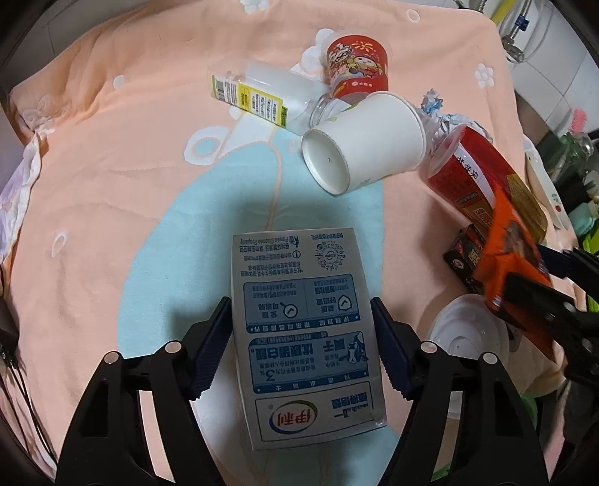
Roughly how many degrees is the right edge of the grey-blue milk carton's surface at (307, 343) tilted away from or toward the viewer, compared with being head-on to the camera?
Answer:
away from the viewer by 8 degrees
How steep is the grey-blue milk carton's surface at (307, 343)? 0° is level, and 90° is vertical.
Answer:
1 degree
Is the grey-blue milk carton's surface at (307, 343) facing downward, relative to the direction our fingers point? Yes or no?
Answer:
no
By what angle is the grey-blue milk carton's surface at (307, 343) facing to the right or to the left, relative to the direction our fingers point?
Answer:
to the right by 7 degrees
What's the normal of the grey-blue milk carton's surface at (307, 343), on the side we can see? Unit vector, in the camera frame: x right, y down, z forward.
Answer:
[0.11, -0.42, -0.90]
